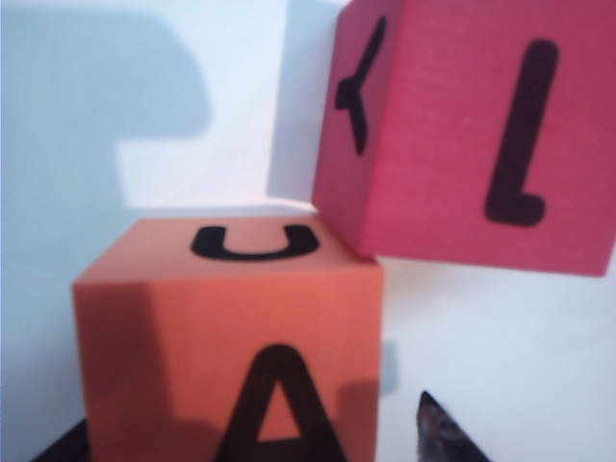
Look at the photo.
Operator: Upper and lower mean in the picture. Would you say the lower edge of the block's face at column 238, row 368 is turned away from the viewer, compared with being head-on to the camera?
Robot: yes
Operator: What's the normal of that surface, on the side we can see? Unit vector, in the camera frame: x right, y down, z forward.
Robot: x=0.16, y=0.18, z=-0.97
